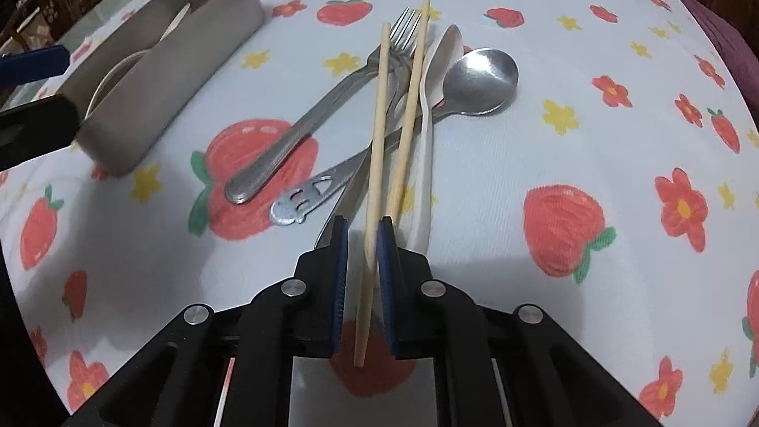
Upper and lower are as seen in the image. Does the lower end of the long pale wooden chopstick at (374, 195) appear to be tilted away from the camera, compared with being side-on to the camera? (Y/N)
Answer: N
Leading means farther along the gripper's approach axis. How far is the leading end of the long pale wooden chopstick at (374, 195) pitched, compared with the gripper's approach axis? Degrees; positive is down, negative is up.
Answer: -44
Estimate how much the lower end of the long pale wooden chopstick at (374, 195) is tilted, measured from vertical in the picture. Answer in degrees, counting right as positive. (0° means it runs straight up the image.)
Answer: -5
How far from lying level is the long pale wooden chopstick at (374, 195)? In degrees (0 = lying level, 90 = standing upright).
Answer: 5°
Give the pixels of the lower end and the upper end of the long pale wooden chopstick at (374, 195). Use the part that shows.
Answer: (359, 367) and (386, 22)
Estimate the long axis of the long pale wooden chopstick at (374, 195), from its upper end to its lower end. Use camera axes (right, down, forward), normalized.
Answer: (-0.07, 0.94, -0.35)
